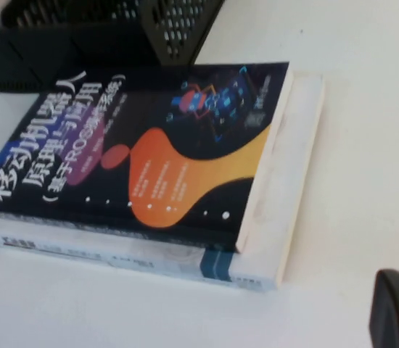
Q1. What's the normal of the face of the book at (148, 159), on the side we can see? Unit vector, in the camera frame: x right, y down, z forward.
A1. [-0.29, -0.59, -0.75]

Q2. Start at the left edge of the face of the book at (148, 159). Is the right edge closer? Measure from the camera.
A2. yes

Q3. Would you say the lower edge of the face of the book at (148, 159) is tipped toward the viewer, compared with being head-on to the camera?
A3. yes

